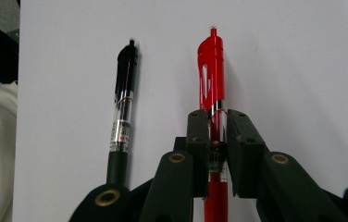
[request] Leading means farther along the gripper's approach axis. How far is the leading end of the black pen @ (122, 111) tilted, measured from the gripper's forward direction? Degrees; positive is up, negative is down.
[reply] 48
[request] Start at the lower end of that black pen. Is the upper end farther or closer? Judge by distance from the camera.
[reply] Farther
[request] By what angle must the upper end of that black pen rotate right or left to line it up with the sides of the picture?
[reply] Turn it left by 4 deg
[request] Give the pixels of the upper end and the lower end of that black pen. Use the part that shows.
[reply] (128, 39) and (117, 184)
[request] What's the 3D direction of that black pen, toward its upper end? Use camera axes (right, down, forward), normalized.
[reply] (-0.03, -0.91, 0.41)
